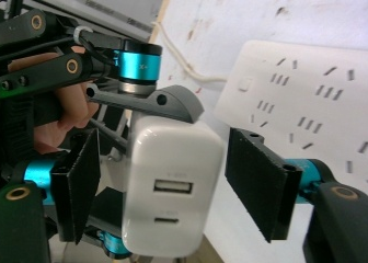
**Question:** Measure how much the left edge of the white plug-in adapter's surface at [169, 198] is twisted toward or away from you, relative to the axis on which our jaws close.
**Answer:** Away by 3°.

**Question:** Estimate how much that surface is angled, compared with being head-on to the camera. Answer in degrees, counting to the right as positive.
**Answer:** 4

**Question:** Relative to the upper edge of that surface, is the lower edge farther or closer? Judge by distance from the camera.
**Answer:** Farther.

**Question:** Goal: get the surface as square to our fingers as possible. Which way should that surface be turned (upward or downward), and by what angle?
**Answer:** Turn it up by 1°.

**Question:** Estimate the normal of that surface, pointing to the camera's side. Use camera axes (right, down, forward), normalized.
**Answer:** (0.12, 0.32, -0.94)

